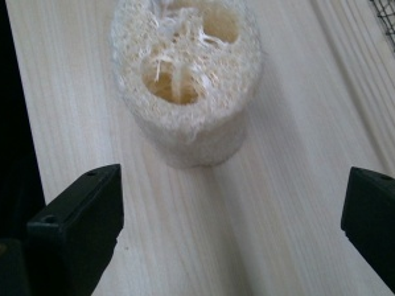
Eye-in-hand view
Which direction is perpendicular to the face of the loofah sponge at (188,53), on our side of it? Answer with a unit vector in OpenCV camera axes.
x=0.04, y=-0.11, z=-0.99
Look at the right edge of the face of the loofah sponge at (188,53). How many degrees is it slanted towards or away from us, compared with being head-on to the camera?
1 degree away from us
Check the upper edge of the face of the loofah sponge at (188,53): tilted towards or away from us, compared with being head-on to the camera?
Away from us
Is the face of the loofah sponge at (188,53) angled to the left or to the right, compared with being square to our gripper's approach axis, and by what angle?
4 degrees to the right
